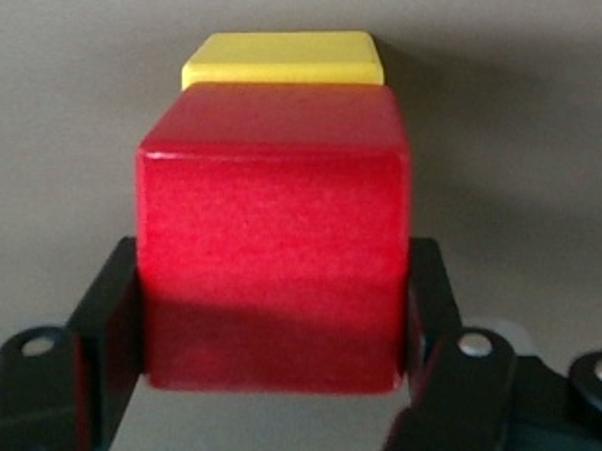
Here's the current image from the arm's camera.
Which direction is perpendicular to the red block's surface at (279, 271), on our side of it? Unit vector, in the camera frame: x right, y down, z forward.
(-0.02, 0.41, -0.91)

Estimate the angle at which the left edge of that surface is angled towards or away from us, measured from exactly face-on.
3° away from us

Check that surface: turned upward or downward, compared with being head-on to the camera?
downward

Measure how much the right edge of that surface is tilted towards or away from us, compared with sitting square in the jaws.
0°

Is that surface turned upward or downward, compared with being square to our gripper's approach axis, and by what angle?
2° downward

